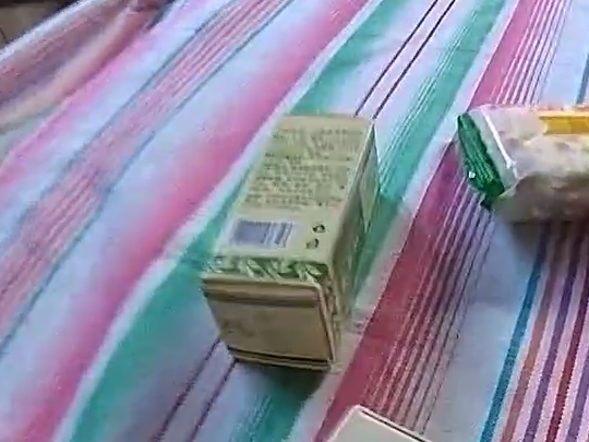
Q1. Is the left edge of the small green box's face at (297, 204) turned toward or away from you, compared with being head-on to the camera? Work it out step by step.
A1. Normal (right, down, forward): [-0.13, -0.72, -0.68]
Result: away

